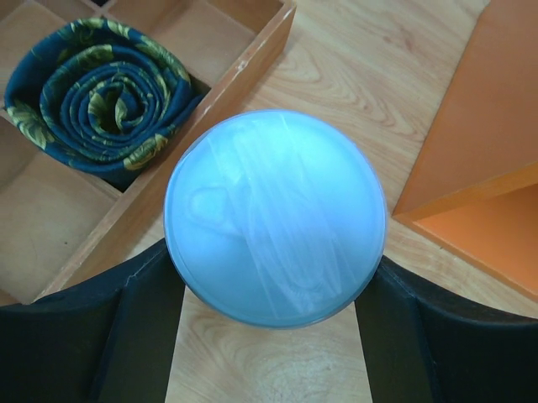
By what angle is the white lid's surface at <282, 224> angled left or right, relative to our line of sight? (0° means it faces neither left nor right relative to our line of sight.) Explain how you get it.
Normal (right, down, forward): [0.07, -0.26, -0.96]
Result: 7 degrees right

